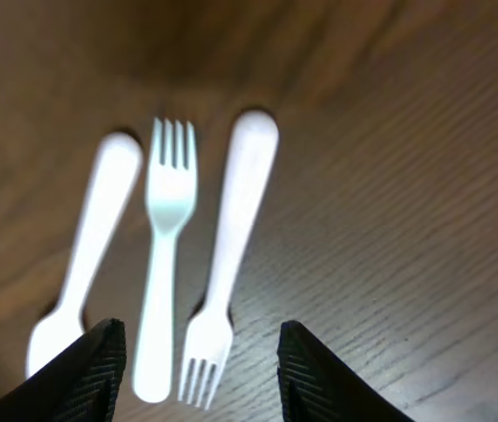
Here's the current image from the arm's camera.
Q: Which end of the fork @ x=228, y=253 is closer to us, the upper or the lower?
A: upper
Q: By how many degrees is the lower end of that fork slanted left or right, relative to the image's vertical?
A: left by 13°
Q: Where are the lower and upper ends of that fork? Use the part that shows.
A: x=193, y=405 and x=261, y=111
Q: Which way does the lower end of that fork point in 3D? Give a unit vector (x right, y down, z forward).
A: (-0.22, 0.96, 0.19)
